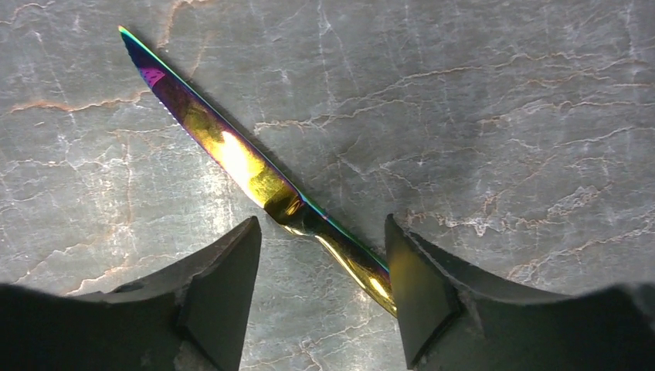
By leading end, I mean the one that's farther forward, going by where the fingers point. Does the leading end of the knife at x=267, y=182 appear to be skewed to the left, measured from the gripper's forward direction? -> yes
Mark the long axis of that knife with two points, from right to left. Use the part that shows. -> x=405, y=305 and x=106, y=38
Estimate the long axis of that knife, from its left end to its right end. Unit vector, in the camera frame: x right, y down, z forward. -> x=0.74, y=0.67, z=0.09
